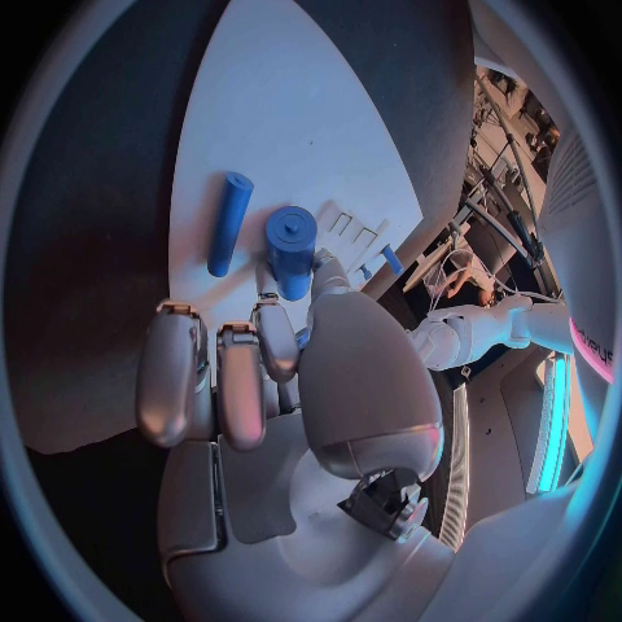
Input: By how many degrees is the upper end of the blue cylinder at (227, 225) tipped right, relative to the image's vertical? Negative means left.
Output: 14
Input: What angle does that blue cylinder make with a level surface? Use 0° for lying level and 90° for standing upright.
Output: 1°
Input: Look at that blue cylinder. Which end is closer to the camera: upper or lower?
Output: the upper end
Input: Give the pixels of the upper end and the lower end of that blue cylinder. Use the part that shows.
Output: (241, 175) and (216, 276)
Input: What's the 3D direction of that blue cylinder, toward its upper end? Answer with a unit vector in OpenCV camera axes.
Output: x=0.52, y=-0.59, z=-0.62
